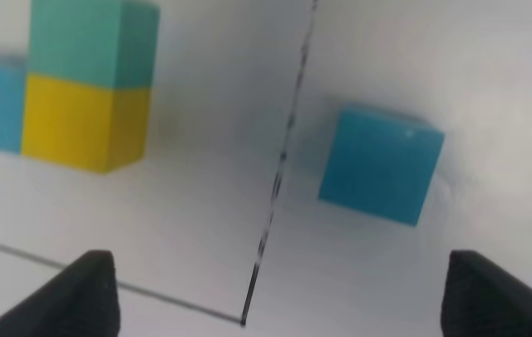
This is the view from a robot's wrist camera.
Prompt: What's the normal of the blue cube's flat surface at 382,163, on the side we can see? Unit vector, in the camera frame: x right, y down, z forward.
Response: (-0.18, 0.30, -0.94)

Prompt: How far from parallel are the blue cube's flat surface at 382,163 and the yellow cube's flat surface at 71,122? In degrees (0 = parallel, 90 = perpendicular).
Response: 3 deg.

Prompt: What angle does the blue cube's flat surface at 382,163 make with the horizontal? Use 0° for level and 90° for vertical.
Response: 2 deg.

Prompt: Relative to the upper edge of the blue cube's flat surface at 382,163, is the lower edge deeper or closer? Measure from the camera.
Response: Deeper.

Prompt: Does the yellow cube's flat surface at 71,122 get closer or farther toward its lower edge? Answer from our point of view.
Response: Farther.

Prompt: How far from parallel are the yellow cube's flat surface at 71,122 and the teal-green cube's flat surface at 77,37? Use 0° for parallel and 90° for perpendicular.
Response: 1 deg.

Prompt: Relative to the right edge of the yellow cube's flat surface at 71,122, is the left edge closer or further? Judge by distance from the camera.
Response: Further.

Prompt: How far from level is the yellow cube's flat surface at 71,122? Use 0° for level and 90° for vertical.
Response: 3 deg.

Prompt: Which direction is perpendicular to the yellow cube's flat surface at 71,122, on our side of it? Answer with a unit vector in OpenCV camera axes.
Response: (-0.14, 0.26, -0.95)

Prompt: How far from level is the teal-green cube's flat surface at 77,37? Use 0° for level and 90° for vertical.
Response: 3 deg.

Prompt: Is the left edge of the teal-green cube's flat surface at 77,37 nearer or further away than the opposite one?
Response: Further away.

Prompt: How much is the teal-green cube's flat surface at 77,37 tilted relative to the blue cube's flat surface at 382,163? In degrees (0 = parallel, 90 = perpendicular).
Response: 3 deg.

